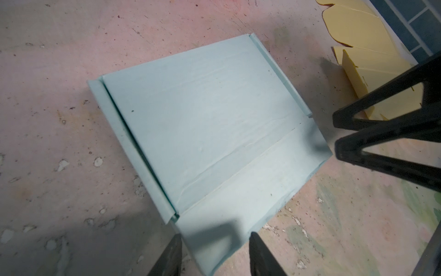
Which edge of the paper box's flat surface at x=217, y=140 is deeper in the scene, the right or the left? The right edge.
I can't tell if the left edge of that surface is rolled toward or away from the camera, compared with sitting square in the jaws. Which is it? Toward the camera.
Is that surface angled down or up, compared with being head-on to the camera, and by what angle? 22 degrees up.
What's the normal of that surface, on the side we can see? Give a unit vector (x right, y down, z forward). (0.31, -0.38, -0.87)
